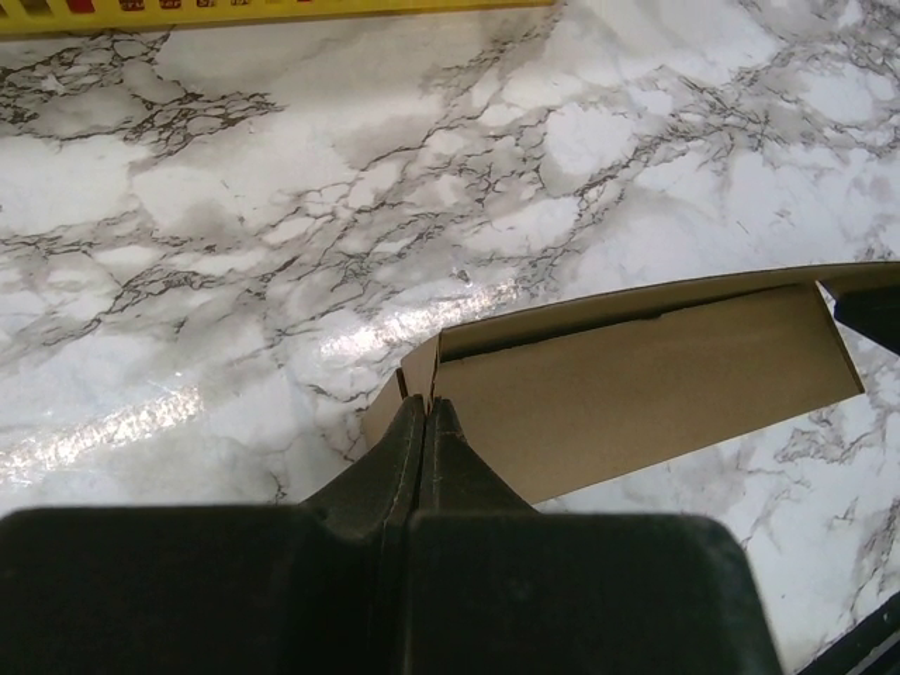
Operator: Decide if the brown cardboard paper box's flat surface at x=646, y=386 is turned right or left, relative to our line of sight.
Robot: right
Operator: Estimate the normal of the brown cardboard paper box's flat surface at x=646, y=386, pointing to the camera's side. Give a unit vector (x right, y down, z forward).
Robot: (0.20, -0.18, -0.96)
